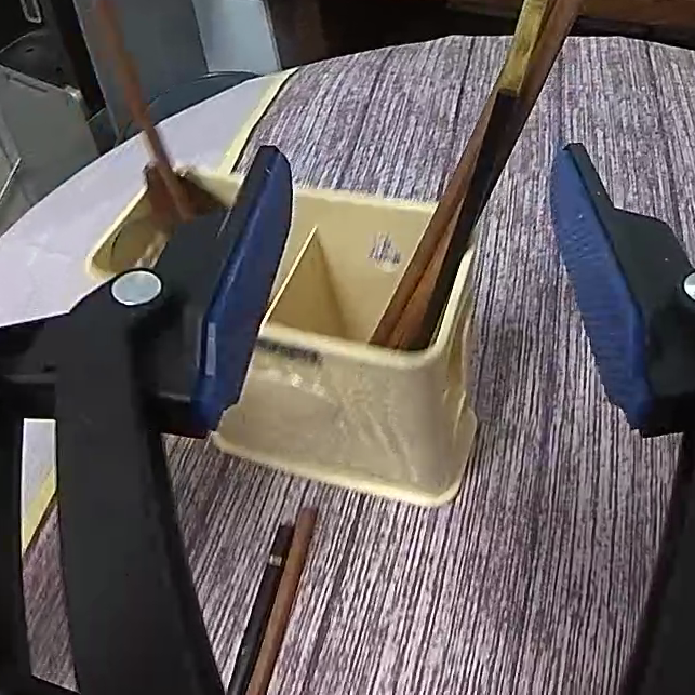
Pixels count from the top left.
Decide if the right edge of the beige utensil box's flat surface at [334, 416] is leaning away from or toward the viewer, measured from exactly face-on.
toward

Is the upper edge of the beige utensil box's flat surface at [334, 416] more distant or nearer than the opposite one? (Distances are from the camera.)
nearer

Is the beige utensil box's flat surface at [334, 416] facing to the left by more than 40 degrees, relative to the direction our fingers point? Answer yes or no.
no

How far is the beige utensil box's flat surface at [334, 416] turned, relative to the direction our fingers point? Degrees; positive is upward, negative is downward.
-15

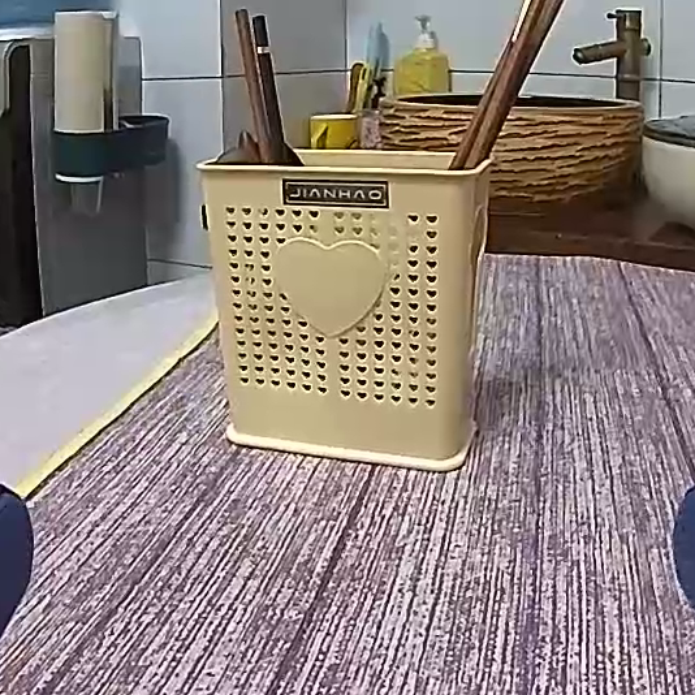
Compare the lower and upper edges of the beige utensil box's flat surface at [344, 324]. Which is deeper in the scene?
lower

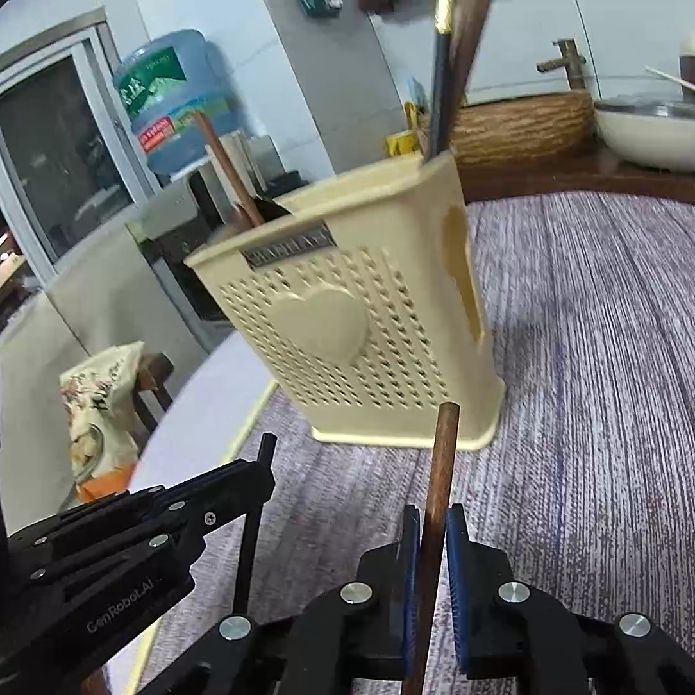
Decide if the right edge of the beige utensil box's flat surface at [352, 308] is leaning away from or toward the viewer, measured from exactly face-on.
toward

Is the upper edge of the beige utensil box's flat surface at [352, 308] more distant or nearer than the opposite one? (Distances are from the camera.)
nearer

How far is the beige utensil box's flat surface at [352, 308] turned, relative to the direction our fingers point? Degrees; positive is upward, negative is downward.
-39

